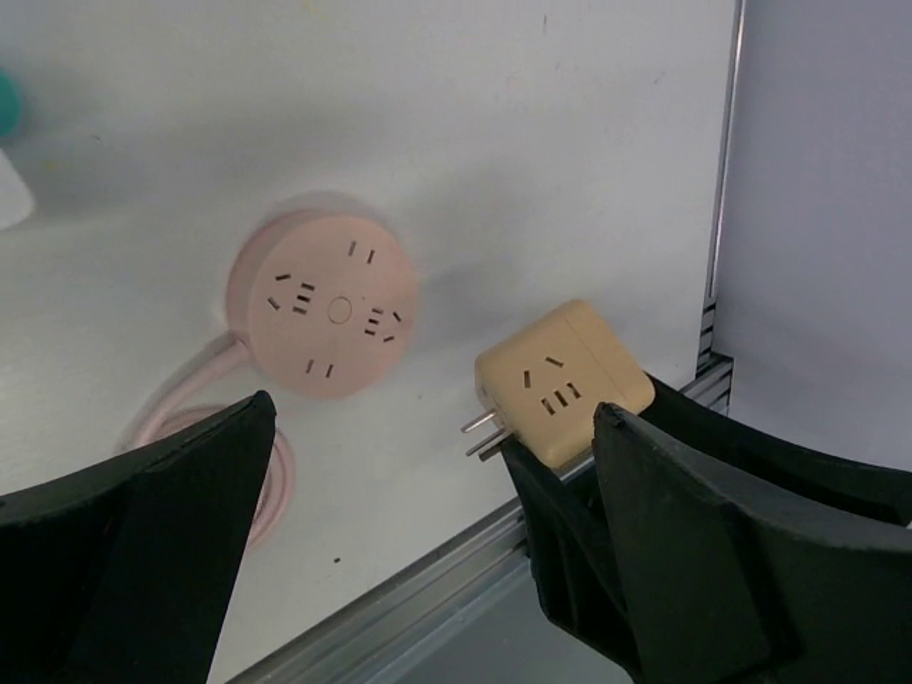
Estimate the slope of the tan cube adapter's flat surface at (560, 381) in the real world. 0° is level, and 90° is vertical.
56 degrees
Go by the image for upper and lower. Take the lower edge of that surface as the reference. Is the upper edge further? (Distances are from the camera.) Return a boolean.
true
